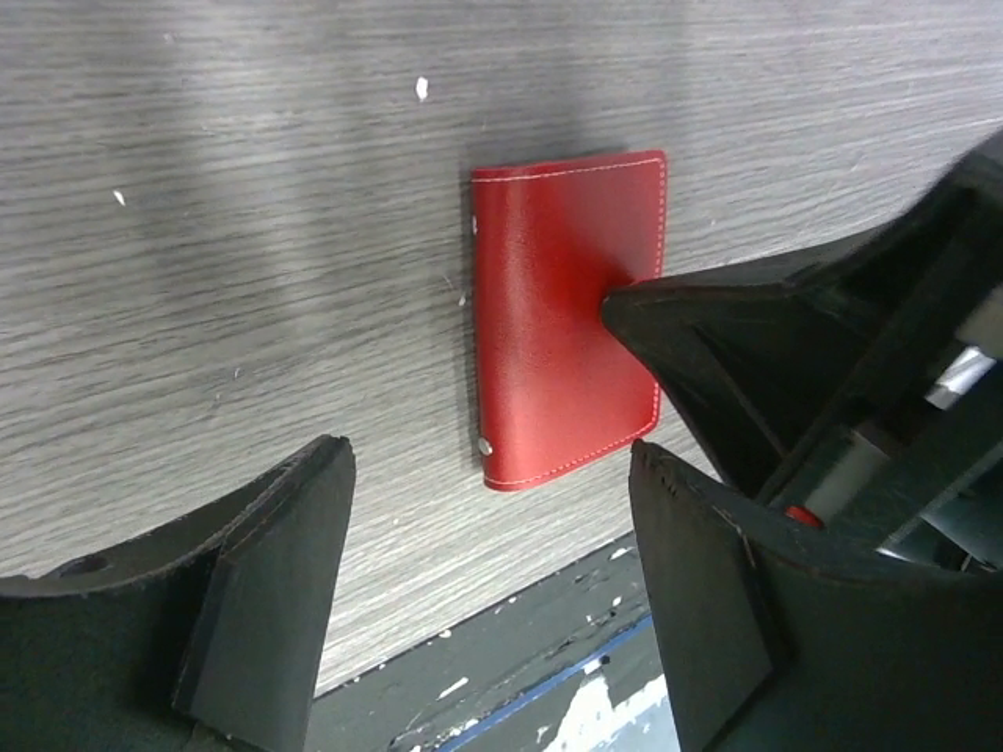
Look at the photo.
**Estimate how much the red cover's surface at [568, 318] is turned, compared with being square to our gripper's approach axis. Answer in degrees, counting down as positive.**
-28

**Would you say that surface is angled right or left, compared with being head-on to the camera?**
right

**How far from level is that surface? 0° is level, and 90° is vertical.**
2 degrees

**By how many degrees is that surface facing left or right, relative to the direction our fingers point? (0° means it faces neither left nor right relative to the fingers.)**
33 degrees right

